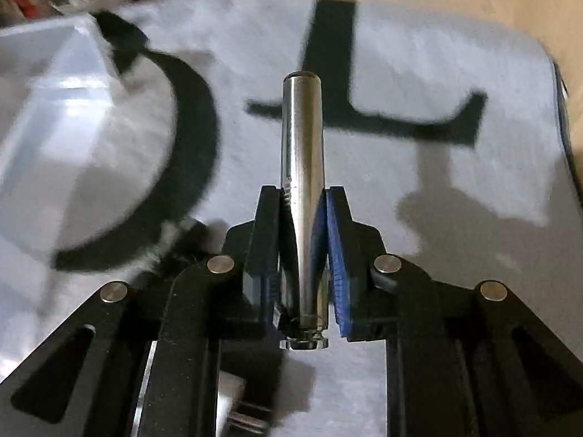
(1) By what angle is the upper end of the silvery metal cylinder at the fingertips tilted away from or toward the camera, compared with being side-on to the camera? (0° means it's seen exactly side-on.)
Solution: 14° away
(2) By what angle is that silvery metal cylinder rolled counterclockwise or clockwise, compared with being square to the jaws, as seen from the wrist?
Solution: 1° counterclockwise
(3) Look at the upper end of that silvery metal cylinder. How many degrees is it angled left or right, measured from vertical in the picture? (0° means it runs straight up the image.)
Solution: 1° left
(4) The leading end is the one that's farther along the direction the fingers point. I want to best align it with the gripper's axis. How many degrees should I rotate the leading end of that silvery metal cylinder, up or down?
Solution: turn it 47° down
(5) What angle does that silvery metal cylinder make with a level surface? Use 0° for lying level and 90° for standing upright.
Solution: 11°
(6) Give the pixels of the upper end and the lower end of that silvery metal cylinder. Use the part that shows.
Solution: (301,71) and (305,348)
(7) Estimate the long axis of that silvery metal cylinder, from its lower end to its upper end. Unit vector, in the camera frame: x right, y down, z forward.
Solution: [0.00, -0.98, 0.19]
